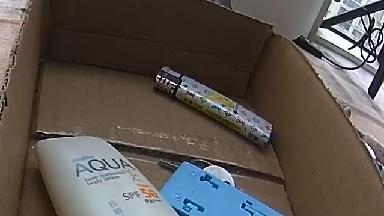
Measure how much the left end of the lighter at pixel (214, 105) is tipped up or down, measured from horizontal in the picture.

Up by 29 degrees.

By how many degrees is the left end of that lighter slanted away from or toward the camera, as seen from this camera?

Away from the camera by 2 degrees.

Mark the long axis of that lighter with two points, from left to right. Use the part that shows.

(156, 75) and (270, 138)

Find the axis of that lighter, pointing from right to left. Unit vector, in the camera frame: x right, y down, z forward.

(-0.89, -0.45, 0.09)

